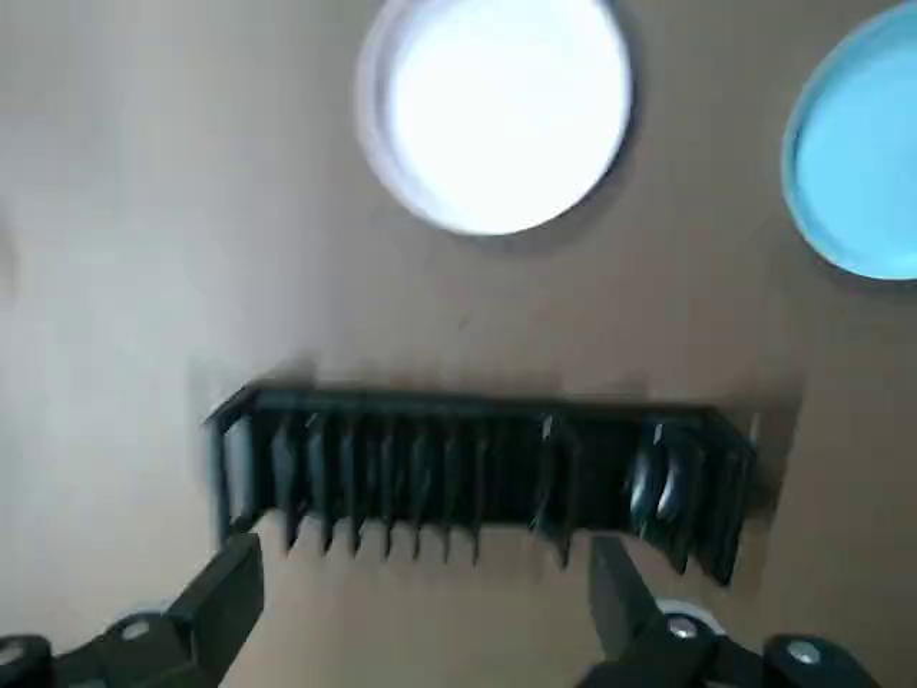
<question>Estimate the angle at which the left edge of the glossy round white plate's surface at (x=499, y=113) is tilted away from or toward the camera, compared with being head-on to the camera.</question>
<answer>0°</answer>
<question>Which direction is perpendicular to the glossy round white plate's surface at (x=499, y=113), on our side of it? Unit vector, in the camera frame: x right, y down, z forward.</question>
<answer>x=-0.07, y=0.27, z=-0.96</answer>
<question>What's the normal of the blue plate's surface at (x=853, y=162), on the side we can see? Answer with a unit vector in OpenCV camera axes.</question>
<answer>x=-0.05, y=0.28, z=-0.96</answer>
